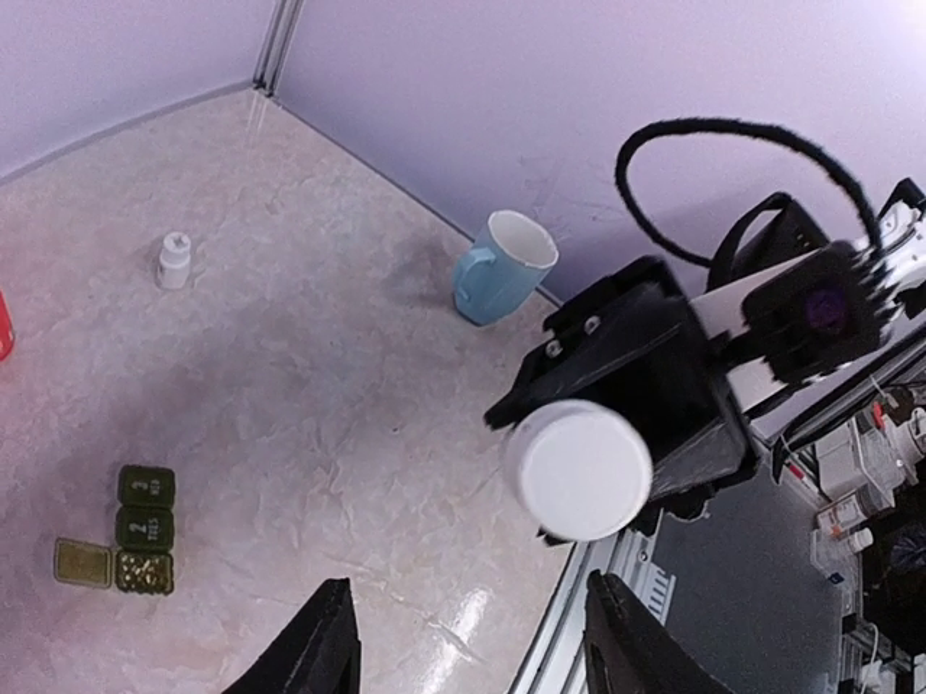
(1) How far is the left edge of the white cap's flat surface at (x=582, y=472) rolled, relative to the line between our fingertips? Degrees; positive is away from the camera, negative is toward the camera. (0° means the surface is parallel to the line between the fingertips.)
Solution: 5
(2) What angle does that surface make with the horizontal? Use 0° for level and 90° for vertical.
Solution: 44°.
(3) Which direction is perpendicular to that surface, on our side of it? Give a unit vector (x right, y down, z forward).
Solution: x=-0.10, y=-0.13, z=-0.99
